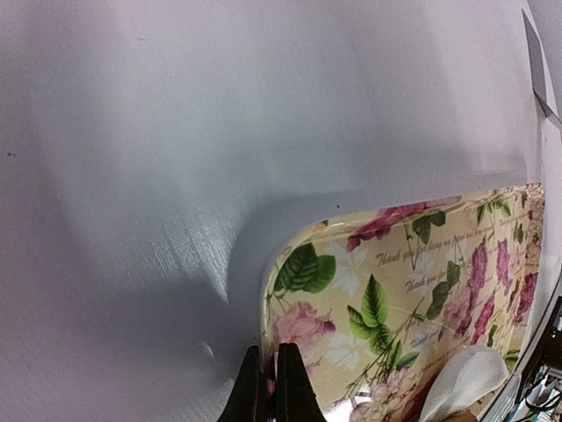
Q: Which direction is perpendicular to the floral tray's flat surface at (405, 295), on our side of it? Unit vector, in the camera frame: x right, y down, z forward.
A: [0.46, 0.08, -0.88]
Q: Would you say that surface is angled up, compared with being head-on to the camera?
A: Nope
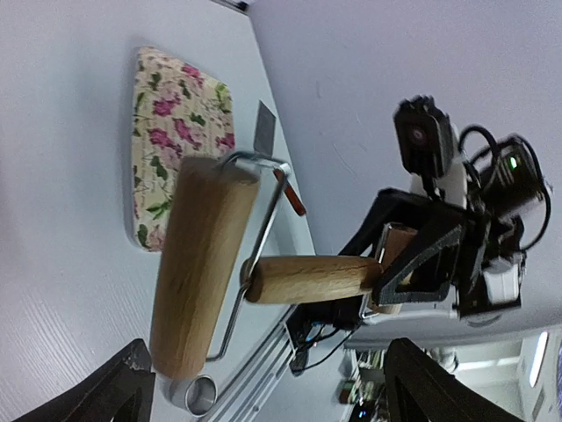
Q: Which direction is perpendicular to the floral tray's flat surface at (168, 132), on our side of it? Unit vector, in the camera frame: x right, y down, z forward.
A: [0.86, -0.14, -0.48]
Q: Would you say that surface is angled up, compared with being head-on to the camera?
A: Yep
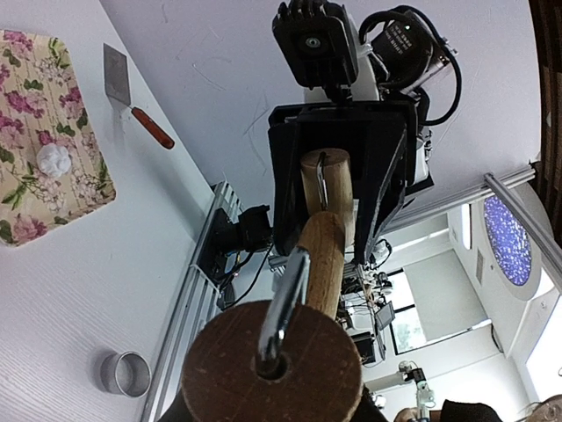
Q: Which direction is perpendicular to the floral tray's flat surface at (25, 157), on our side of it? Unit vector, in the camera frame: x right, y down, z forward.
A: [0.91, -0.31, -0.26]
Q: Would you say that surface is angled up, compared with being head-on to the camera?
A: Yep
